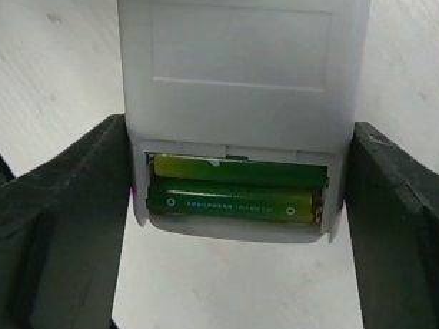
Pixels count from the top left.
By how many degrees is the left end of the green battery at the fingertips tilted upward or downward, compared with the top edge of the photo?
upward by 6°
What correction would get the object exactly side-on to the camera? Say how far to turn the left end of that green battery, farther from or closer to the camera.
turn it closer to the camera by 2°
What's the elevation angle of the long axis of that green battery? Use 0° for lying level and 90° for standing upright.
6°
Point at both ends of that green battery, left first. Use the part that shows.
(148, 193) and (321, 210)
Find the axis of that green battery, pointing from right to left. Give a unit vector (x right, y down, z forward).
(-0.99, -0.10, 0.07)
